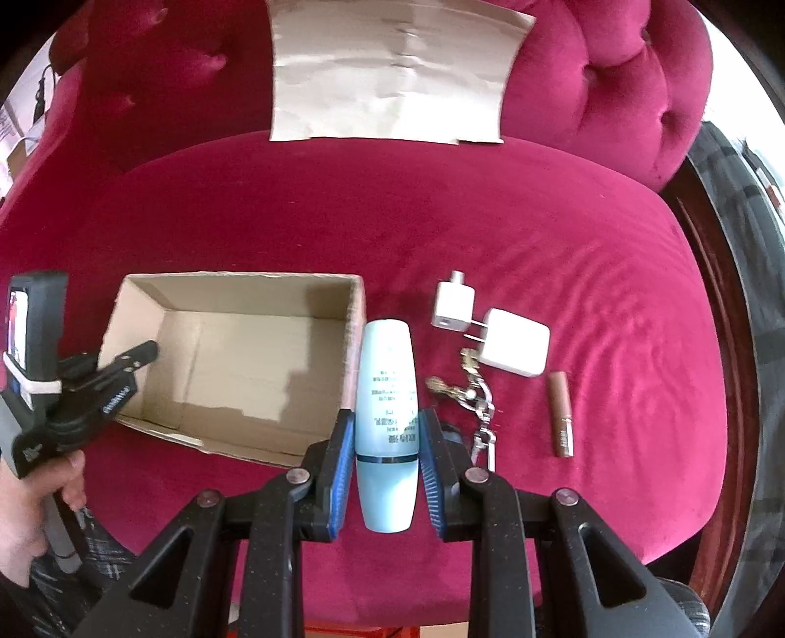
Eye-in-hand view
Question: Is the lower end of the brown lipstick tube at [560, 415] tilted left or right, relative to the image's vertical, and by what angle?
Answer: right by 5°

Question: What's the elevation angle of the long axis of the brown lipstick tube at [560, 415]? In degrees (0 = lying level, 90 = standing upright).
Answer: 0°

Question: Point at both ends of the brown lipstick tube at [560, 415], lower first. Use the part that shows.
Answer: [563, 458] and [555, 371]

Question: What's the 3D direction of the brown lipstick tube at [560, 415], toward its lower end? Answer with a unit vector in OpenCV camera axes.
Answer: (0.05, 0.94, -0.35)

